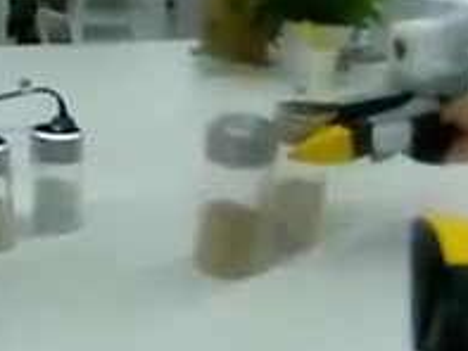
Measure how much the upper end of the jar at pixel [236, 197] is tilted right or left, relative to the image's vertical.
Right by 4 deg.
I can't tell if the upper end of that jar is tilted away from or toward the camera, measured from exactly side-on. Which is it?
Toward.
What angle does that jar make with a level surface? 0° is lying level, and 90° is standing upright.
86 deg.
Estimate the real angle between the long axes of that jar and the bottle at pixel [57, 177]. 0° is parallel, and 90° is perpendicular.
4 deg.
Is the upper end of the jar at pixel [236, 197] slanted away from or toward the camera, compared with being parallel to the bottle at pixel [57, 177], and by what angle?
Toward by 3 deg.
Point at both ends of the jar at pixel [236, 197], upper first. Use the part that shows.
[241, 114] and [230, 279]
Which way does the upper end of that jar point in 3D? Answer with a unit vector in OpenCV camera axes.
[0.05, -0.90, -0.42]
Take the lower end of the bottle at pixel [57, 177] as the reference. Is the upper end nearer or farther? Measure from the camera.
Nearer.
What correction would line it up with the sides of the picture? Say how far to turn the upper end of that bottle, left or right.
Turn it right by 1 deg.
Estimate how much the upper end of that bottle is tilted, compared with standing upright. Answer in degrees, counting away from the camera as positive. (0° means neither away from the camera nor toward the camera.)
3
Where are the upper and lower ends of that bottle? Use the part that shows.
[57, 121] and [59, 233]
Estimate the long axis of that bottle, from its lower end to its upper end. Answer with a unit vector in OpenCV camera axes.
[0.08, -0.92, -0.37]
